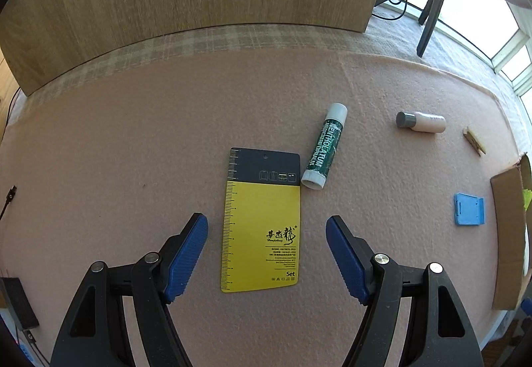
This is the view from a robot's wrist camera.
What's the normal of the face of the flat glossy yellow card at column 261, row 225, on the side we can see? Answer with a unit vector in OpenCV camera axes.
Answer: x=0.11, y=-0.21, z=-0.97
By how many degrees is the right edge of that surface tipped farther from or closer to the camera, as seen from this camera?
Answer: farther from the camera by 5°
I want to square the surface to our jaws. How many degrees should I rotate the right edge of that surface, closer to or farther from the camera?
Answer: turn it closer to the camera by 6°
